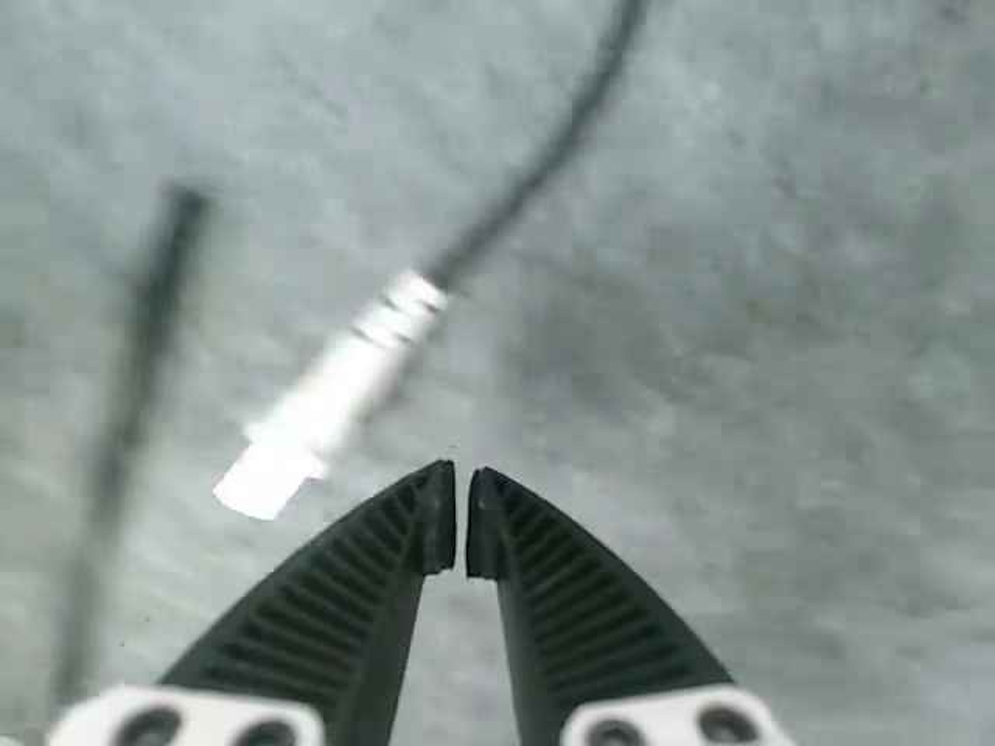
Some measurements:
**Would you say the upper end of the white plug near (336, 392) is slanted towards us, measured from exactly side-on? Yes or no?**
Yes.

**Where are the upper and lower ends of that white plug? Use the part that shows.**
(432, 283) and (233, 511)

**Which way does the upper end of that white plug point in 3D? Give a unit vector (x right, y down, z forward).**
(0.67, -0.71, -0.22)

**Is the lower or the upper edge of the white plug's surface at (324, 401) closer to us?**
Upper.

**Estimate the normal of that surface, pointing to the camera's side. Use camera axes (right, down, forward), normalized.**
(0.03, 0.32, -0.95)

